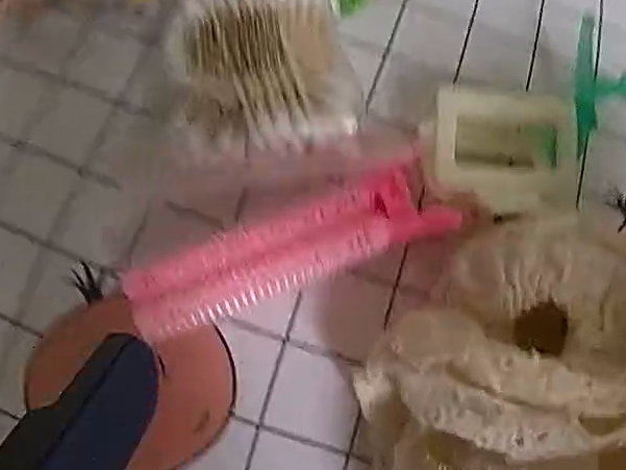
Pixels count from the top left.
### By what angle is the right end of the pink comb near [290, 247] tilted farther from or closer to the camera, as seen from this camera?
8° farther from the camera.

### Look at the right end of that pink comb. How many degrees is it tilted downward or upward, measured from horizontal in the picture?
23° upward.

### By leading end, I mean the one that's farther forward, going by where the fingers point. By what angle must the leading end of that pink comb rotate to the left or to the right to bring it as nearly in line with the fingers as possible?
Turn it 64° to the left.

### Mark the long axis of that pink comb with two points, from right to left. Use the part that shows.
[450, 180] and [132, 313]

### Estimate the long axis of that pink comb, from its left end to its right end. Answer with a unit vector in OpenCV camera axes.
[0.91, -0.38, 0.16]

